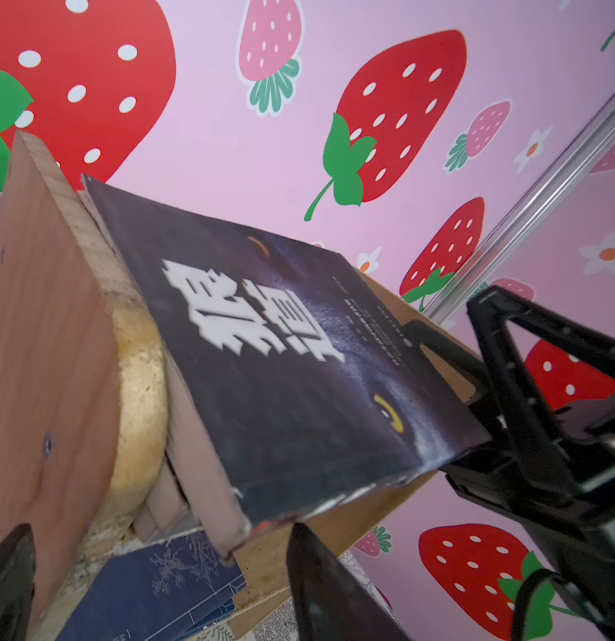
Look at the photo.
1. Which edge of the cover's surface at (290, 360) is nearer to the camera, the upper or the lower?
lower
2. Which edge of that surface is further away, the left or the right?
right
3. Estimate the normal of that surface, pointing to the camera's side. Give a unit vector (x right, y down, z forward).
x=0.61, y=-0.69, z=-0.38
